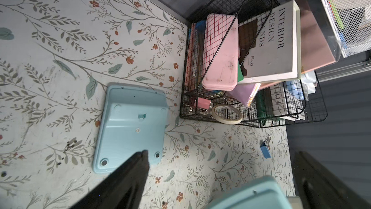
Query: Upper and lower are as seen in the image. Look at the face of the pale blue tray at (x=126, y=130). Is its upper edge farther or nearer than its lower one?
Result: Nearer
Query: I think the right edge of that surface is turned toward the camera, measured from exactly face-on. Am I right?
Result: No
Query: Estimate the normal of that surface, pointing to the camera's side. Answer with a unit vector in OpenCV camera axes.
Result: [0.55, 0.14, -0.83]
